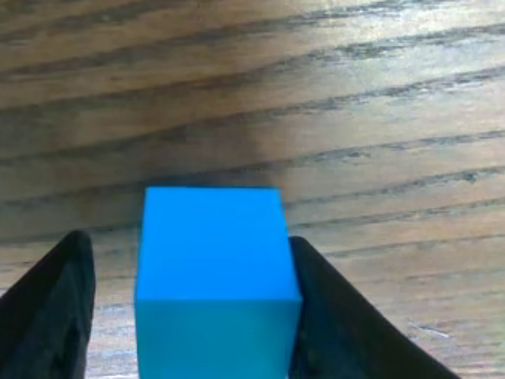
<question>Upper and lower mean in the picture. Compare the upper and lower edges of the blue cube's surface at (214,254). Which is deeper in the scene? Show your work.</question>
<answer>Normal (right, down, forward): [0.10, -0.75, -0.66]
Result: upper</answer>
